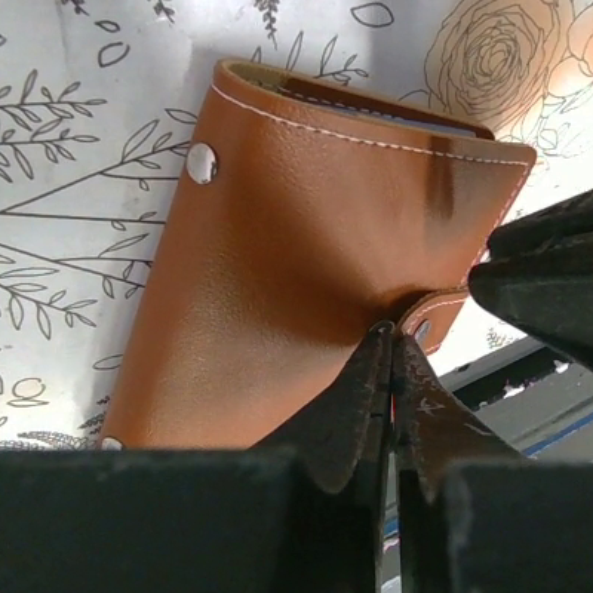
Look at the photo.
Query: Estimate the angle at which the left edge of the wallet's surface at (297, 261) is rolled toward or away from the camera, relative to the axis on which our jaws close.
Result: 27 deg toward
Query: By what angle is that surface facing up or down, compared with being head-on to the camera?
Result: 42 deg down
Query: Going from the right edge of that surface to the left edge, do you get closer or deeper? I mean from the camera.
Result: closer
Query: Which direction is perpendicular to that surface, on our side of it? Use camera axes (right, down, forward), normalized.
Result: x=0.36, y=0.66, z=-0.67
